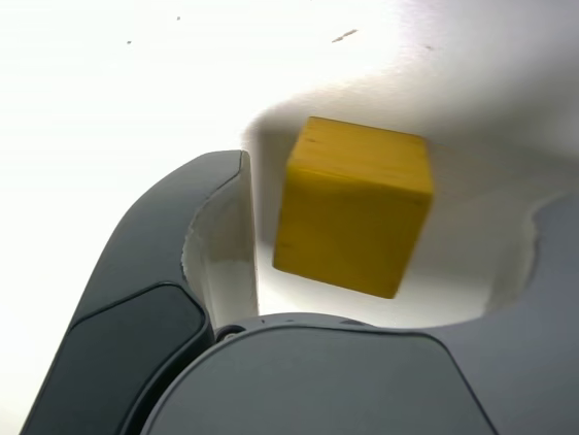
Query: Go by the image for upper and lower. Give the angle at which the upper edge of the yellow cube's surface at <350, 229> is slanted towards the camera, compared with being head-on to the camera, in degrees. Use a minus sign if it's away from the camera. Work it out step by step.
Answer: Normal (right, down, forward): (-0.21, 0.52, -0.83)
Result: 33
